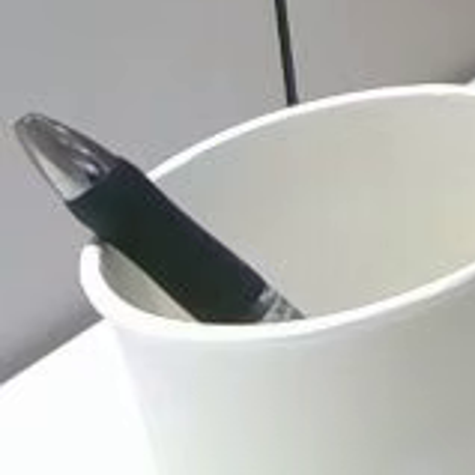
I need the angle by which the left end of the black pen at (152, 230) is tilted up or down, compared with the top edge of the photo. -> 39 degrees up
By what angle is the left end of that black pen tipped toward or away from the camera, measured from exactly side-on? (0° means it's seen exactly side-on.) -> 19 degrees toward
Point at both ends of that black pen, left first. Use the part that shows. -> (17, 119) and (280, 336)
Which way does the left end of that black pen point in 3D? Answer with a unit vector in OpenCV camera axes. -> x=-0.67, y=-0.64, z=-0.37
